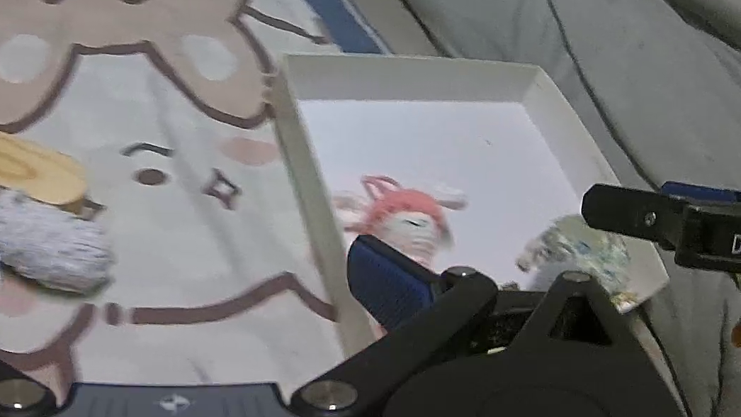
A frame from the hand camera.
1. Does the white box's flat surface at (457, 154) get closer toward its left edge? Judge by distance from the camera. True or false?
true
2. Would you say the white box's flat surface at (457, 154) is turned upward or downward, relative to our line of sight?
up
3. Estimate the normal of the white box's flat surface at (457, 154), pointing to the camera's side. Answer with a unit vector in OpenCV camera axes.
[0.39, -0.57, -0.72]
